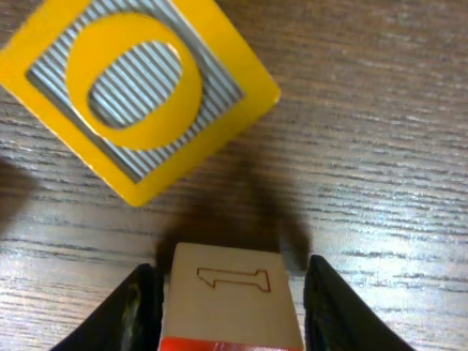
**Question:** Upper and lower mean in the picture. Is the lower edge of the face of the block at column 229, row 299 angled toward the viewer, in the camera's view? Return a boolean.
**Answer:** True

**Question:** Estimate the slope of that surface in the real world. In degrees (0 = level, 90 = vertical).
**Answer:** 88°

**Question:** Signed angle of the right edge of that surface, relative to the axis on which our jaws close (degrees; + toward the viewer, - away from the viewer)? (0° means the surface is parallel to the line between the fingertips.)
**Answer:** -8

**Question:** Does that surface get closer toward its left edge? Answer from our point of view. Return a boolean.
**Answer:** True

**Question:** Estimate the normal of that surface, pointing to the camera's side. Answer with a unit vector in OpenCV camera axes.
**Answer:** x=0.16, y=-0.87, z=-0.47

